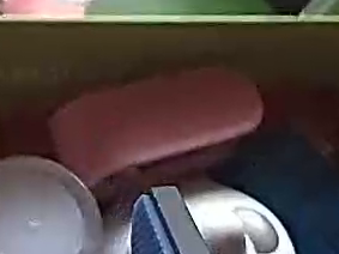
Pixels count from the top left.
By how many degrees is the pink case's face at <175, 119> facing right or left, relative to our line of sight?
24° right

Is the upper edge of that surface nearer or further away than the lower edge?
further away

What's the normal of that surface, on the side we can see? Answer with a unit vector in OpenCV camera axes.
(0.36, -0.46, -0.81)

